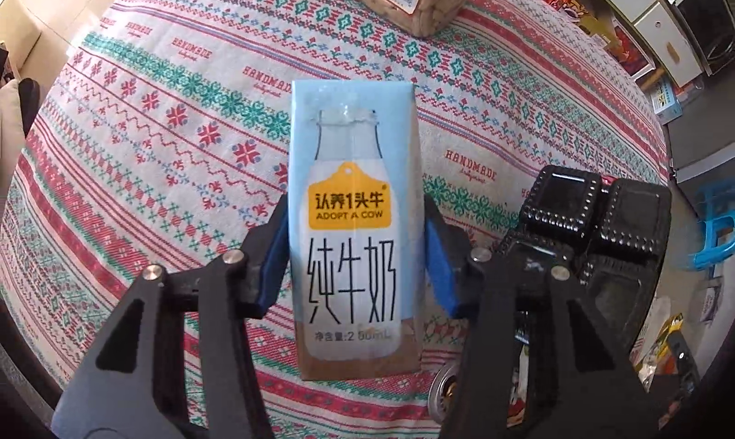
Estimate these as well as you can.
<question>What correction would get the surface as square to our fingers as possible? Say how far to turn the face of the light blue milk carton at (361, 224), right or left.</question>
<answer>turn it 3 degrees left</answer>
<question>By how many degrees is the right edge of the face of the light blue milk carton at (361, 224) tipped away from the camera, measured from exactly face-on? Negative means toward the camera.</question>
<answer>5</answer>
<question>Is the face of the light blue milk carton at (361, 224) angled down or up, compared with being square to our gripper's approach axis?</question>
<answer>up</answer>
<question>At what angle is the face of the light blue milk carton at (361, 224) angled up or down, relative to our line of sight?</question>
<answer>2 degrees down</answer>
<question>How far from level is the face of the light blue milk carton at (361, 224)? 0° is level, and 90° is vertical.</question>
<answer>6 degrees</answer>
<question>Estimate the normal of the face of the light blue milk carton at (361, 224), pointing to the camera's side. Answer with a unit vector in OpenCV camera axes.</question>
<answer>[0.10, 0.01, -0.99]</answer>
